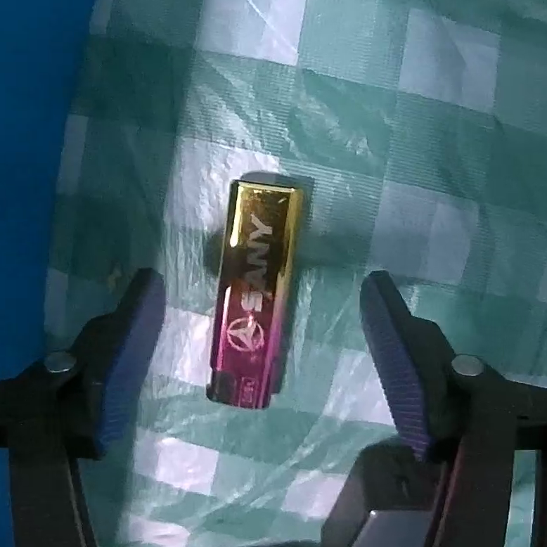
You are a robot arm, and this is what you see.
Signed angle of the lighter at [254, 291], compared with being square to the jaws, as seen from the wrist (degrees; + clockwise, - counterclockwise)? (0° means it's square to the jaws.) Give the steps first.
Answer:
Ends: upper [270, 174]; lower [238, 407]
Axis, lower to upper (right, down, forward): x=0.13, y=-0.95, z=-0.28
Fingers: x=-0.03, y=-0.47, z=0.88
Result: 7
